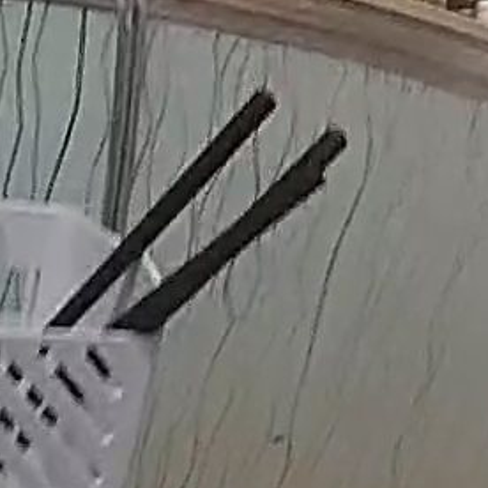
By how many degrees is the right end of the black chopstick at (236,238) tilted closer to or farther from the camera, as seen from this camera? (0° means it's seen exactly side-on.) 15 deg closer.
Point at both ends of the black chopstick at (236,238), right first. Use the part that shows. (346,138) and (122,338)
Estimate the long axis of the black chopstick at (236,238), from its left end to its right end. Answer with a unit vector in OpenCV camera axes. [0.73, -0.63, -0.25]
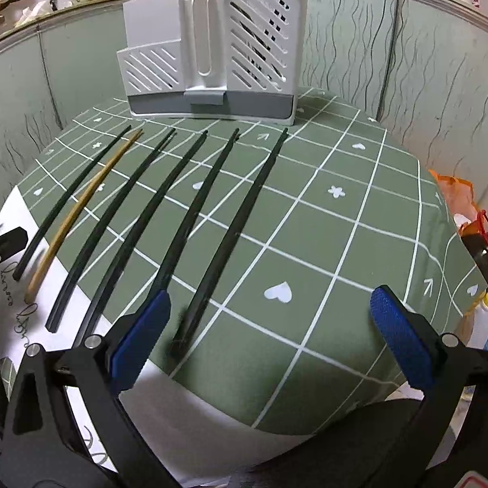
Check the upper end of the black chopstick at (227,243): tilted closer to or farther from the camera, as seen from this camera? Farther.
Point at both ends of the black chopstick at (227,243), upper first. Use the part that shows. (287,129) and (173,358)
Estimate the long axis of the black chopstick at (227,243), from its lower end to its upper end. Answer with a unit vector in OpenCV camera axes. [0.34, -0.76, 0.55]
